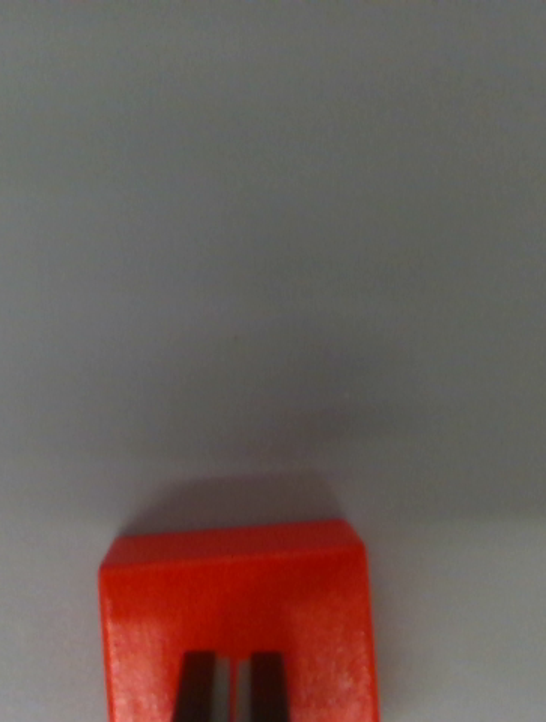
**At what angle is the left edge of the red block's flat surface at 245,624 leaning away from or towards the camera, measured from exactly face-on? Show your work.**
Normal (right, down, forward): [0.07, 0.01, -1.00]
Result: 2 deg towards the camera

